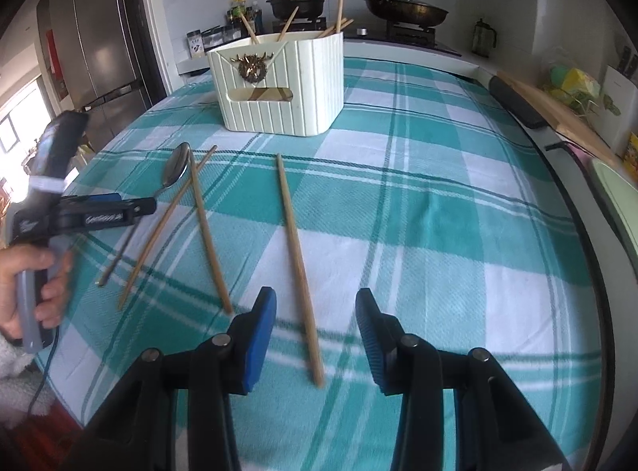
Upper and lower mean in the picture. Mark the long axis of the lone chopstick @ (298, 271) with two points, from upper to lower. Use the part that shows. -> (279, 154) and (322, 387)
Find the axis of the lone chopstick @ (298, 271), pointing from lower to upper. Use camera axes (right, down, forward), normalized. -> [-0.20, -0.77, 0.60]
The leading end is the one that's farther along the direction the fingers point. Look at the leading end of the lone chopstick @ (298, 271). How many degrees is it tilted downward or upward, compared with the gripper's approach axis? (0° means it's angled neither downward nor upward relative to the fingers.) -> 35° upward
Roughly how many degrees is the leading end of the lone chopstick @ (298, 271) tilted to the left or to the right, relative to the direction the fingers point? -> 13° to the left
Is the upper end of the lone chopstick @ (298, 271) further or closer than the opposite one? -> Further
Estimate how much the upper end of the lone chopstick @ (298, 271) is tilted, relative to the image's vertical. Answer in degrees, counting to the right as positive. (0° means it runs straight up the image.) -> -10
